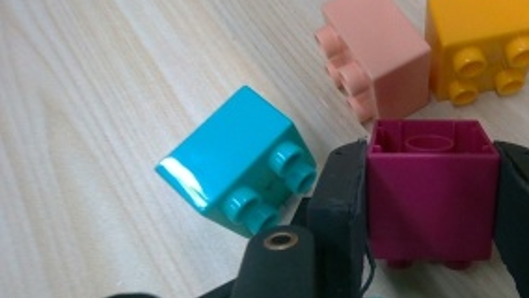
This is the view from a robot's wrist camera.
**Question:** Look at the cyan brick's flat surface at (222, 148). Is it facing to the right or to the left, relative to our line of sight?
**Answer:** left

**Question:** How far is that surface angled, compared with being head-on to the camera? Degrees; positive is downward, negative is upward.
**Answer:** -24

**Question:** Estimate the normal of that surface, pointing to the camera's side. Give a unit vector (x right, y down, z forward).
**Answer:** [-0.31, -0.38, -0.87]

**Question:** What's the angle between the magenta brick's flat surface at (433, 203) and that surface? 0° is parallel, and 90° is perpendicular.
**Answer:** 34 deg

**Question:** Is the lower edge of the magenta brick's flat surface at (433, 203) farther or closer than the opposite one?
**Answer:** farther

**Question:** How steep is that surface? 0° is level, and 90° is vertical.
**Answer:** 35 deg

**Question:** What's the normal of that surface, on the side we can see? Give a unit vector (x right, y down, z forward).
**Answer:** [-0.30, 0.21, -0.93]

